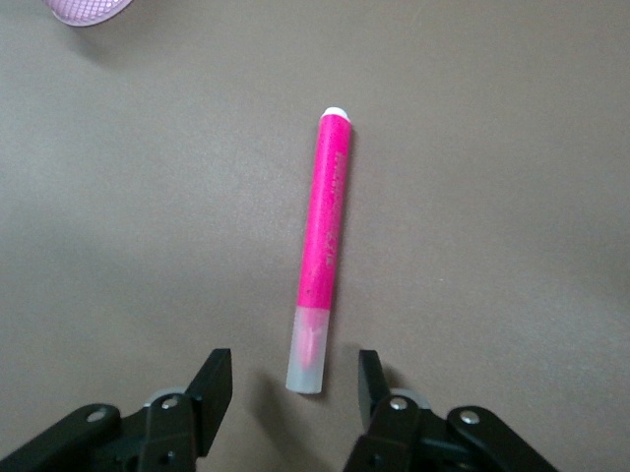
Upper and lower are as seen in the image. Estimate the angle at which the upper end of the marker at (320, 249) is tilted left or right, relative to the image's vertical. 8 deg right.
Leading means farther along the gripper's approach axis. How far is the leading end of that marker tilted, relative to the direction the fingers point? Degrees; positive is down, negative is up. -74
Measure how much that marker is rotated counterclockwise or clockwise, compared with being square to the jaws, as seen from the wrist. 9 deg clockwise.
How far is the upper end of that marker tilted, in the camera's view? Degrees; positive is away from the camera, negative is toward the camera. 11
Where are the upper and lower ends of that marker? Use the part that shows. (339, 107) and (301, 393)
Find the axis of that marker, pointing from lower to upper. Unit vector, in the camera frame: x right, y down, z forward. x=0.13, y=-0.97, z=0.20
